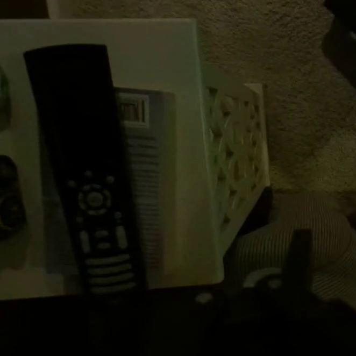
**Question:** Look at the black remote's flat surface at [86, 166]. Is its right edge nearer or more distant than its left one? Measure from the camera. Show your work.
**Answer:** Normal (right, down, forward): [-0.27, 0.11, -0.96]
Result: nearer

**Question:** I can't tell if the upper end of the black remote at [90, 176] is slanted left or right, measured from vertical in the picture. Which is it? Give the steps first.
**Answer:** Ends: upper [61, 44]; lower [116, 297]
Result: left

